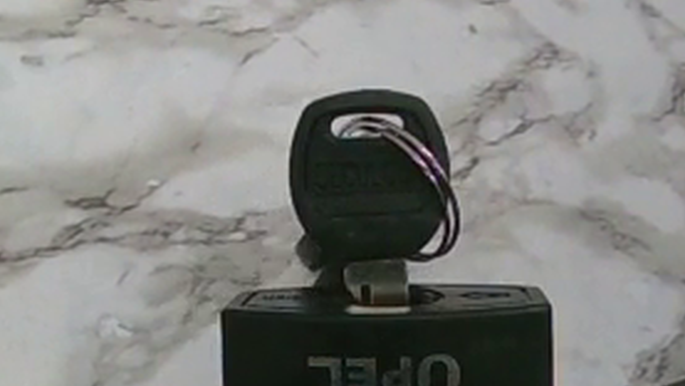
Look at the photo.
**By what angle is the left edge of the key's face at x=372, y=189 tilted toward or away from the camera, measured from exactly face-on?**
Away by 1 degree.

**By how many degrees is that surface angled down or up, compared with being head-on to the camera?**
Down by 3 degrees.

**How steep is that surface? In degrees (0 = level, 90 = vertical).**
43 degrees.

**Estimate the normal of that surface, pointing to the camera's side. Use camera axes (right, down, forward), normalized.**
x=-0.04, y=0.05, z=-1.00

